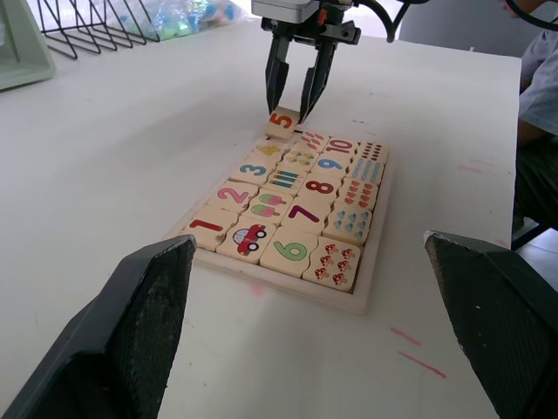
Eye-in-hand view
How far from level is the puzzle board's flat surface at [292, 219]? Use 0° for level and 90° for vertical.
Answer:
0°
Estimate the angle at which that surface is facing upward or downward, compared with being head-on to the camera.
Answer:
50° upward
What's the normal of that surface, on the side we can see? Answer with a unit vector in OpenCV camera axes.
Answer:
x=0.05, y=-0.79, z=-0.62
